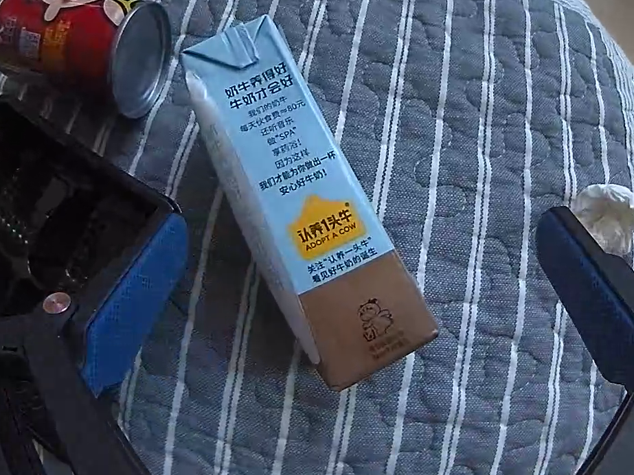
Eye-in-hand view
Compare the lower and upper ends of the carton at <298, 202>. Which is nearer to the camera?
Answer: Lower
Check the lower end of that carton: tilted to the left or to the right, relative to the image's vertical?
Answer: Right
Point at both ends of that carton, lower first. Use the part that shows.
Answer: <387, 367> and <222, 29>
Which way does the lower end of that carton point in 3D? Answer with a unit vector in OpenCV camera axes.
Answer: x=0.43, y=0.89, z=-0.15
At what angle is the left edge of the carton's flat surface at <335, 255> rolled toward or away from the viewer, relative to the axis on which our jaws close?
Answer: Toward by 5 degrees
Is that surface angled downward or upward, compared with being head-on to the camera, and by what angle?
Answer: Up by 5 degrees
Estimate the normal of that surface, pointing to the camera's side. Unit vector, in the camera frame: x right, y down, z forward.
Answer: x=-0.02, y=-0.13, z=-0.99
